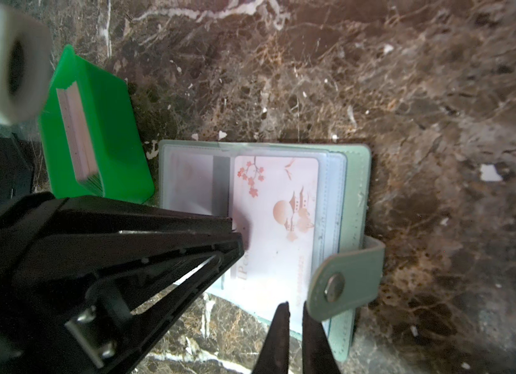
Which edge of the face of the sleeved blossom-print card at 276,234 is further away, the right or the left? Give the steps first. Normal (right, down, forward): x=-0.56, y=0.02, z=-0.83
Result: the left edge
